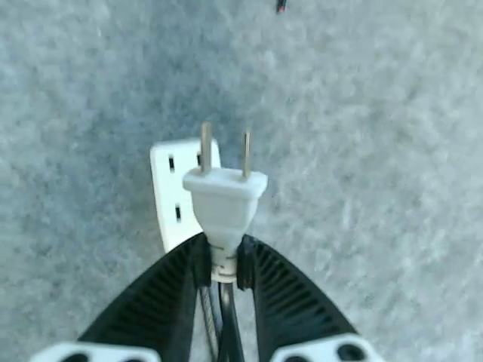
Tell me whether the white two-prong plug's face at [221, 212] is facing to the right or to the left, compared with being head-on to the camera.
To the left
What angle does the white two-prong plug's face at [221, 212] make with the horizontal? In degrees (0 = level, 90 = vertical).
46 degrees
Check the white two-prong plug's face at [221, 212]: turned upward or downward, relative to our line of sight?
Downward
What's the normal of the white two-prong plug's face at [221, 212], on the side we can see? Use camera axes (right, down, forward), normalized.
(-0.22, 0.58, -0.79)
